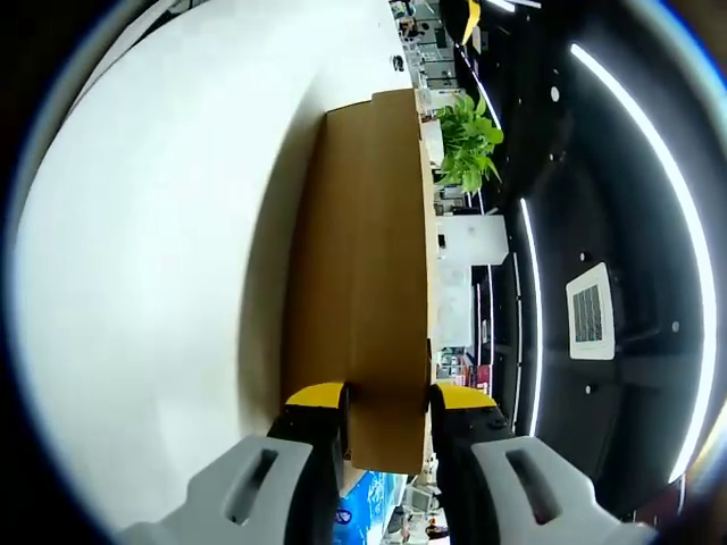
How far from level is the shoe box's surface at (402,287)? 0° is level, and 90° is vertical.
85°

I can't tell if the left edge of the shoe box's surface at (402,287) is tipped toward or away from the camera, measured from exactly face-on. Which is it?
away

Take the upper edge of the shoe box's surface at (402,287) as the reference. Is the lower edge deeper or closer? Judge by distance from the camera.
closer

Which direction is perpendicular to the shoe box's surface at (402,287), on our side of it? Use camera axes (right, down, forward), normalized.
x=-0.43, y=-0.26, z=-0.86

